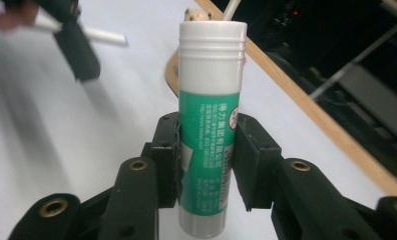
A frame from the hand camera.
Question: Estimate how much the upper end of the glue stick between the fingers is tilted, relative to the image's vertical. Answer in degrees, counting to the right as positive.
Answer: 2

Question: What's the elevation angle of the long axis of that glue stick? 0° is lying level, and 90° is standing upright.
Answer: 50 degrees

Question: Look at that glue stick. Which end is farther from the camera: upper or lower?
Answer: The lower end

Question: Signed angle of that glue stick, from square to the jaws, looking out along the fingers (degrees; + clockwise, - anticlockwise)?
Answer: 0

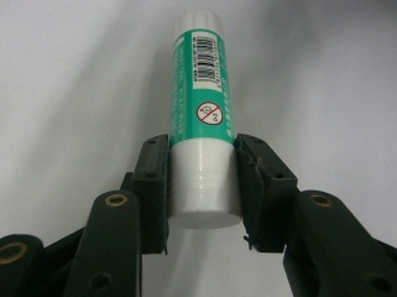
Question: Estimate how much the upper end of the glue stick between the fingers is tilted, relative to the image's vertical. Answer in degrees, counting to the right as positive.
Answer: -3

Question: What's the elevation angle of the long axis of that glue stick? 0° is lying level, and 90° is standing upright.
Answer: 6 degrees

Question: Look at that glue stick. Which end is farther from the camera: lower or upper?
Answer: The upper end

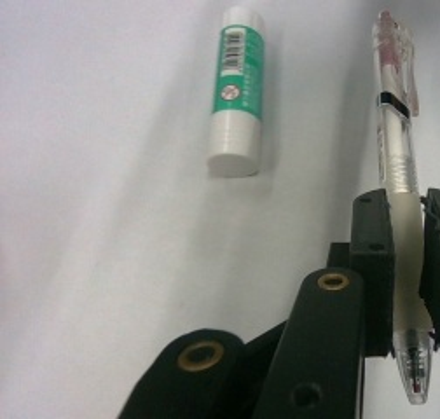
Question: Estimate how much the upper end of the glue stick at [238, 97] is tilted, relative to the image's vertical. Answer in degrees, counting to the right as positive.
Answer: 5

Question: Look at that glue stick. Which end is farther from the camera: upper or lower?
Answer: The upper end

